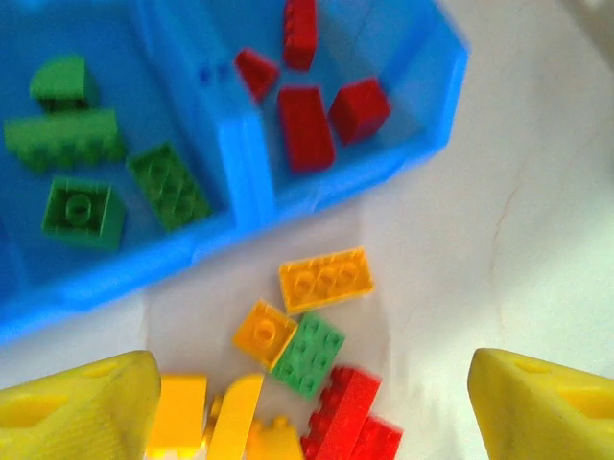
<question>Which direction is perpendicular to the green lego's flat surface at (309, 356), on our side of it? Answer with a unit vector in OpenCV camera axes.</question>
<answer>x=0.22, y=-0.29, z=-0.93</answer>
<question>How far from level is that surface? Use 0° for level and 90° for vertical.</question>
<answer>1°</answer>
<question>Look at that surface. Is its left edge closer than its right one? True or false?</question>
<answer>true</answer>
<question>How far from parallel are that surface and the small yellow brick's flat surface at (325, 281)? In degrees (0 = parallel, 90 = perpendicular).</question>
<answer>3°</answer>
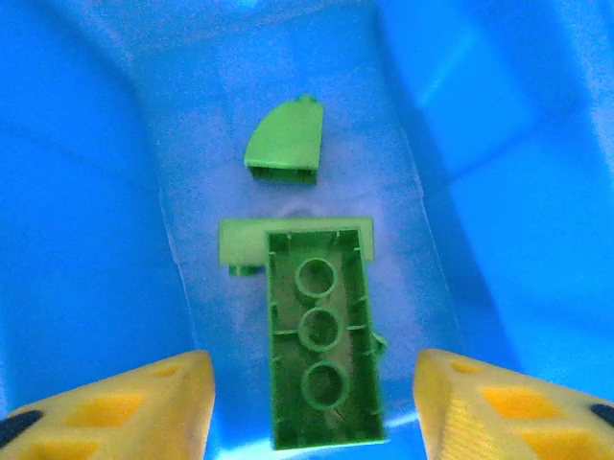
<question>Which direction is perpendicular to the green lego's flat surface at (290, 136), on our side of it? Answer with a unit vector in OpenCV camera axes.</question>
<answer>x=-0.04, y=-0.12, z=-0.99</answer>
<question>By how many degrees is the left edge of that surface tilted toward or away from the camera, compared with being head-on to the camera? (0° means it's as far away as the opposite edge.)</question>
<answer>5° away</answer>
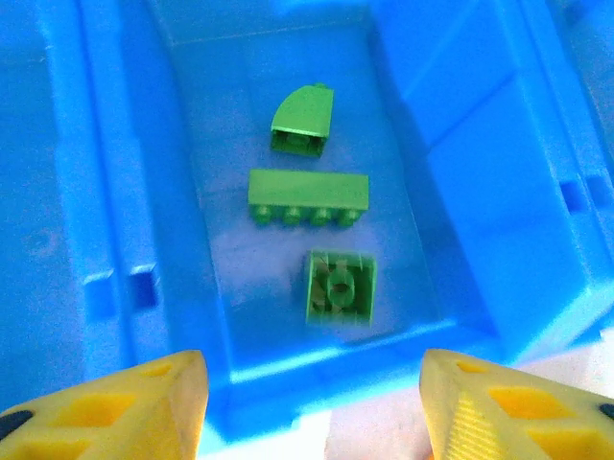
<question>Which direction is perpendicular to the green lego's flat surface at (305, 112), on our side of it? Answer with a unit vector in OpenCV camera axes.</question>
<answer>x=0.08, y=-0.19, z=-0.98</answer>
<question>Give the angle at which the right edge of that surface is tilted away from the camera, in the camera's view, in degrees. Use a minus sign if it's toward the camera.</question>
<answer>5</answer>
